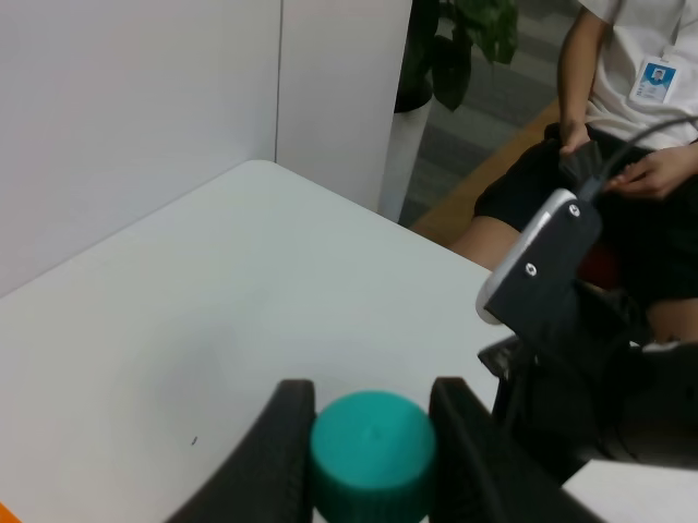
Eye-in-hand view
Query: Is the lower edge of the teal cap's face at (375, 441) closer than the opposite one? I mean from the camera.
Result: Yes.
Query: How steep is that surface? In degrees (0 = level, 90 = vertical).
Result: 10°.
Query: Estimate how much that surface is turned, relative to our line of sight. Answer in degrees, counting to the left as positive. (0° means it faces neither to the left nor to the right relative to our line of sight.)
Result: -9
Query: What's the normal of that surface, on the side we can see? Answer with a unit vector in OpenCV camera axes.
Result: x=0.09, y=-0.86, z=-0.50
